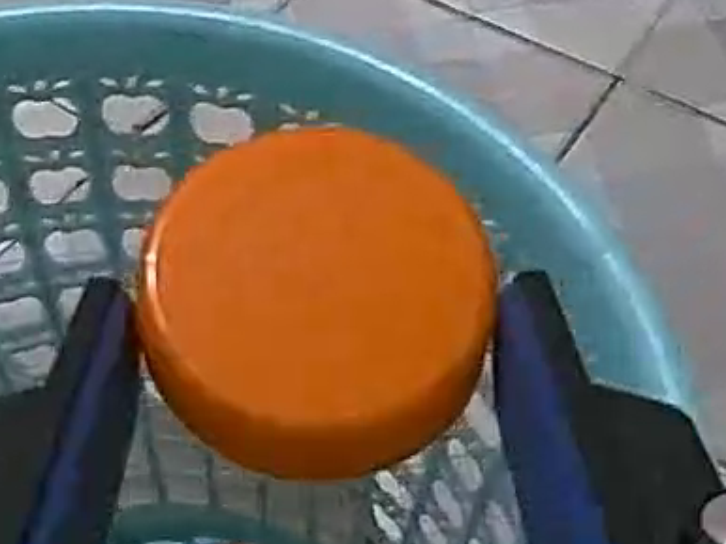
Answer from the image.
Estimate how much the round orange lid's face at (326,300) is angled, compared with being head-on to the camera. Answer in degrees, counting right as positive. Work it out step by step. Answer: Normal (right, down, forward): [0.03, -0.45, -0.89]
Result: 0
